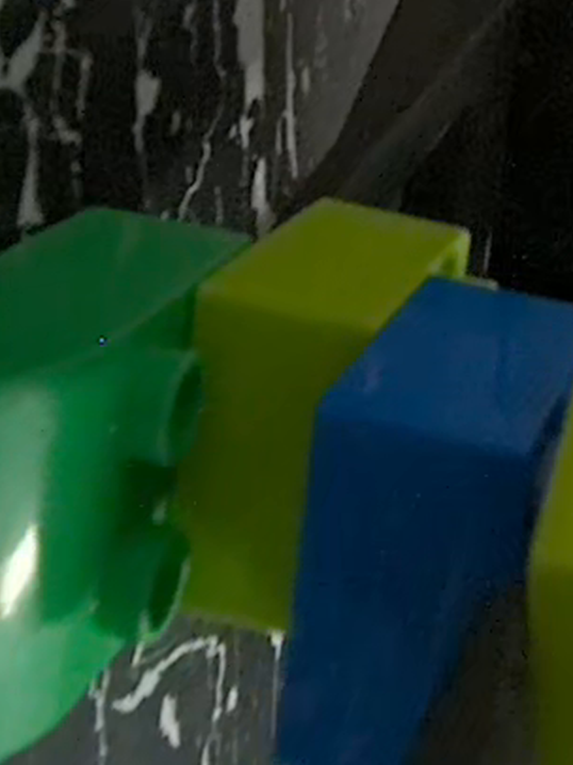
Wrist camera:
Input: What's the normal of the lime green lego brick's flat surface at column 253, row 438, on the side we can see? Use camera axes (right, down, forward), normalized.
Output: (-0.42, 0.33, -0.84)
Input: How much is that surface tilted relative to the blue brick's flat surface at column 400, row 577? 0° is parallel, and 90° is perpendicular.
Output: 8°
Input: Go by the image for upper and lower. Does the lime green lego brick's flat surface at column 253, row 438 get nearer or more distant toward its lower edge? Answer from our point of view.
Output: More distant
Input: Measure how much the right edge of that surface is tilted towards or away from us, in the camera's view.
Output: Towards by 28°
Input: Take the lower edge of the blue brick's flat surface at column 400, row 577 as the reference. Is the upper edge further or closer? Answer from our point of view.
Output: Closer
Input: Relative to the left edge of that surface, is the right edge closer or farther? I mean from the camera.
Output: Closer
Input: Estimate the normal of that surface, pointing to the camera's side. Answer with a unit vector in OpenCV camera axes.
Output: (-0.39, 0.46, -0.79)
